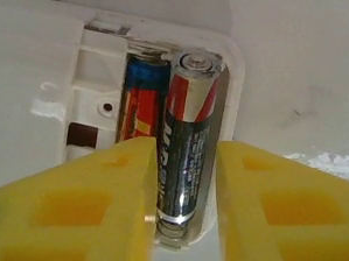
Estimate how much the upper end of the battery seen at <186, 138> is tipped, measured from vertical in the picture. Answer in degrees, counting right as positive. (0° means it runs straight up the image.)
8
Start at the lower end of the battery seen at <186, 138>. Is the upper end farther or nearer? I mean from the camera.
nearer
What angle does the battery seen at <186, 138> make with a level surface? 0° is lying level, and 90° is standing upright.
3°
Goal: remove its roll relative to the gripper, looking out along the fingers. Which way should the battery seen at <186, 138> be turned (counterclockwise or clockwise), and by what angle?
turn it counterclockwise by 8°
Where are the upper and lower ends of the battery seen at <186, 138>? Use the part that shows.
<199, 49> and <171, 238>
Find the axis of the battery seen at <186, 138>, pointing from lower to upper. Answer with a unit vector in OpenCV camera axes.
(0.12, -0.85, -0.52)
